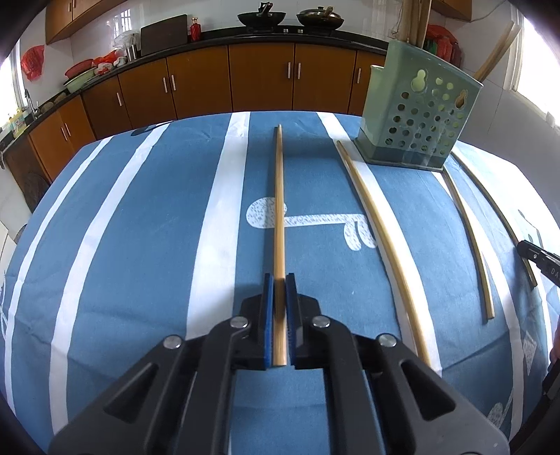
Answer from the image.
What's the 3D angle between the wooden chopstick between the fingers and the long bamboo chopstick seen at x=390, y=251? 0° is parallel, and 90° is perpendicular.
5°.
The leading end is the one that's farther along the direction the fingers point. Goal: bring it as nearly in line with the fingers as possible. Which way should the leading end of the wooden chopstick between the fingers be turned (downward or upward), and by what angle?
Turn it downward by 35°.
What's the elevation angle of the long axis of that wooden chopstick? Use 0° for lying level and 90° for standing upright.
1°.
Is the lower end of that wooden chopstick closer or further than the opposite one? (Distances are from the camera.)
Closer.
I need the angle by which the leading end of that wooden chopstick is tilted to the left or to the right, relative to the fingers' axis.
0°.
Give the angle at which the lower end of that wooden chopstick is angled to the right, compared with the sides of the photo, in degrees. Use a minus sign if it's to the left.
0
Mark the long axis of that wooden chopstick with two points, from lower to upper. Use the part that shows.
x=279, y=365 and x=279, y=124
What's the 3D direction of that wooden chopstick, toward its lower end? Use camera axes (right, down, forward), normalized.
x=0.00, y=0.77, z=-0.64
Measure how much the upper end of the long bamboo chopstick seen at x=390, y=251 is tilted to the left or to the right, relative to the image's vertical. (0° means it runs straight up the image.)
To the left by 22°.
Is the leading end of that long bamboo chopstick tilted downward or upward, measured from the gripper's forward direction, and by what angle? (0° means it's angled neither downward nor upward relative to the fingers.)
Upward by 36°.
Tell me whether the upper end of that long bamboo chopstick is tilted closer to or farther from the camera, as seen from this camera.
Farther from the camera.
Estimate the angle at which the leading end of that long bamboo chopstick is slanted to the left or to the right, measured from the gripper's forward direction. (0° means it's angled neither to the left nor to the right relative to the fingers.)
To the left by 6°.
